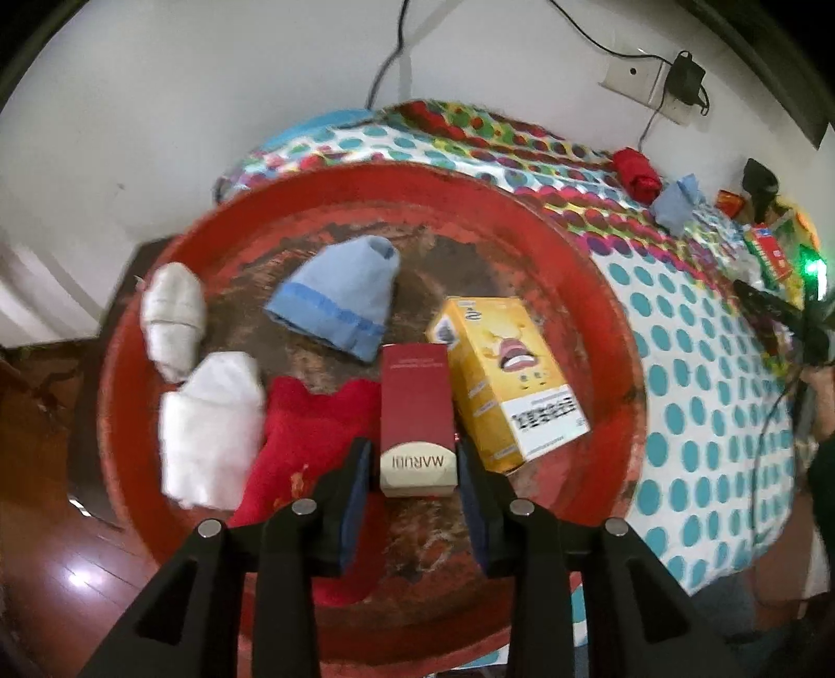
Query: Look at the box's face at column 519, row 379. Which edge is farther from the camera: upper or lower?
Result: upper
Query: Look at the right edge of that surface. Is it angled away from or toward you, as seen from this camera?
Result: away
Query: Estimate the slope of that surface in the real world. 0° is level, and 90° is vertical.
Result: 14°
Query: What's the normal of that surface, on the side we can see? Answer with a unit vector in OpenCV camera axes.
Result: x=0.27, y=-0.56, z=-0.78
